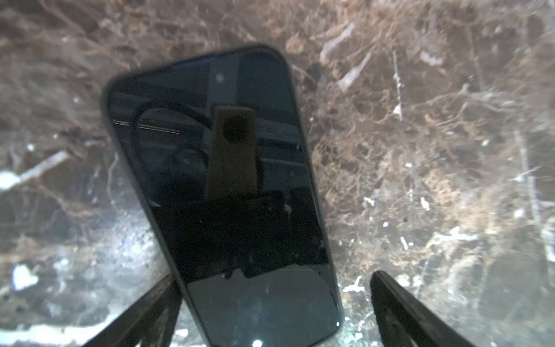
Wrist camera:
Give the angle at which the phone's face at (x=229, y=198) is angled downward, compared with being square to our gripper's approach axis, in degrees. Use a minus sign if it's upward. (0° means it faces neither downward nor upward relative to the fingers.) -19
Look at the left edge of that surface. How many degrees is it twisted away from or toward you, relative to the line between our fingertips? toward by 13 degrees
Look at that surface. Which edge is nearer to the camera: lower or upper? upper
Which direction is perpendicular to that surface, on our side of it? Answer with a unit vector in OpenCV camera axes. [0.24, 0.14, -0.96]
